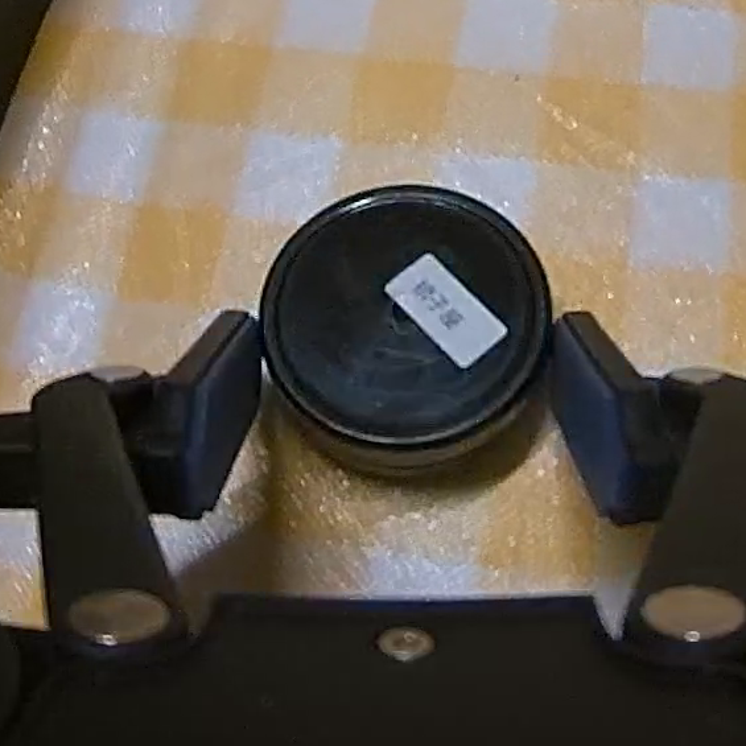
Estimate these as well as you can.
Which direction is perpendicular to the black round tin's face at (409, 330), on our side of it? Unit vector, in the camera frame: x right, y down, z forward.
[-0.11, -0.23, -0.97]
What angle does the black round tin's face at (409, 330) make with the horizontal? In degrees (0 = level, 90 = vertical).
5°
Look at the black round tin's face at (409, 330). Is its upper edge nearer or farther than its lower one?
Farther
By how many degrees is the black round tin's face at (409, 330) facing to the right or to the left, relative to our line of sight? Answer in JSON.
{"direction": "left", "degrees": 4}
